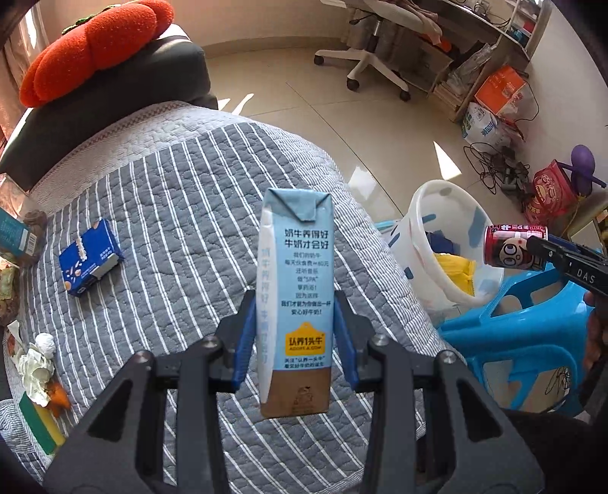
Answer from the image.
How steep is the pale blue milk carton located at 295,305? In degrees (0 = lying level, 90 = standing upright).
11°
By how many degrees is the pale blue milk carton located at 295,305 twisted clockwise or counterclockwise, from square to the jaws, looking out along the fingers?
1° clockwise
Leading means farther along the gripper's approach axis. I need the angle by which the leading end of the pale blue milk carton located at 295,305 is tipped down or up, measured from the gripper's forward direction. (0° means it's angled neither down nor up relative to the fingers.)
61° up
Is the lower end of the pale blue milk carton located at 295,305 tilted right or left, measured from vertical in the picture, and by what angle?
1° left
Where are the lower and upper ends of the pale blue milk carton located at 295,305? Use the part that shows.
292,420 and 297,188
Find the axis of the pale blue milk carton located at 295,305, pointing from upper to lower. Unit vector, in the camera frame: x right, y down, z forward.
(-0.01, 0.98, -0.21)
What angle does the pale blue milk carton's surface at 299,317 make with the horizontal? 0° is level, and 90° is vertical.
12°
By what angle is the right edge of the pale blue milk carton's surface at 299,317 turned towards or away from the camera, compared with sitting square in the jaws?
9° away from the camera
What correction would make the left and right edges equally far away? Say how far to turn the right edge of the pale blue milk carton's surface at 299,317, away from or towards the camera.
Turn it 11° towards the camera
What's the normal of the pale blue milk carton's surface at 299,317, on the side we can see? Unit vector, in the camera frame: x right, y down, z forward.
(0.21, -0.20, -0.96)
